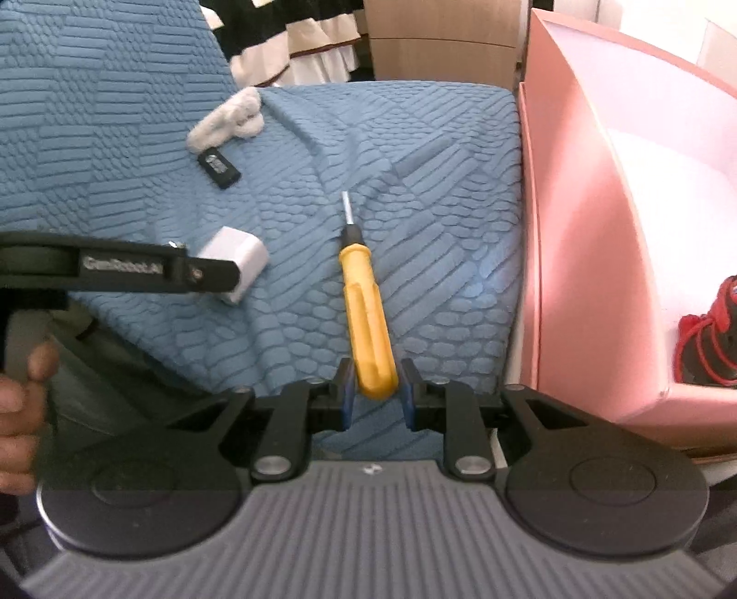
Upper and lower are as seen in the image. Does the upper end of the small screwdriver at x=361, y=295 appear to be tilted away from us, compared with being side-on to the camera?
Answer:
yes
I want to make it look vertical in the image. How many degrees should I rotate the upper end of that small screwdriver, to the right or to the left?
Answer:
turn it to the right by 10 degrees
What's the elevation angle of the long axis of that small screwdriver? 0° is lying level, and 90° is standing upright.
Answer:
15 degrees
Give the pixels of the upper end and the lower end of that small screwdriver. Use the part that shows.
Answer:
x=344, y=191 and x=379, y=399
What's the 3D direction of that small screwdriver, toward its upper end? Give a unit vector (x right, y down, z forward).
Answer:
x=-0.13, y=-0.69, z=0.71
